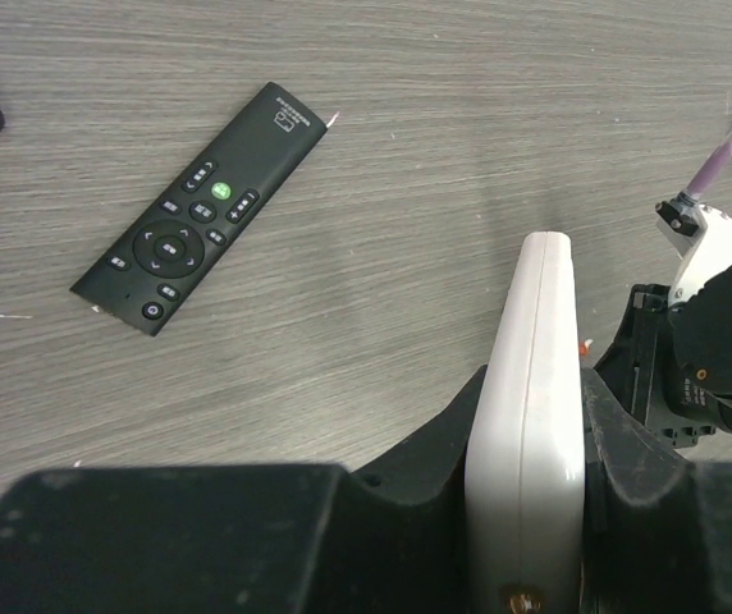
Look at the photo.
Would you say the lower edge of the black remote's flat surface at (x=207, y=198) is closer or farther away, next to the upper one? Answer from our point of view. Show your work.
Normal (right, down, forward): (0.33, -0.11, -0.94)
Result: Closer
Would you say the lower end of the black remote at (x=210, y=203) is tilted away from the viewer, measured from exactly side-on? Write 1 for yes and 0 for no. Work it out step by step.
Ends: lower (x=114, y=315); upper (x=299, y=101)
Axis, upper to lower (right, down, forward): (-0.50, 0.82, -0.28)
Result: 0
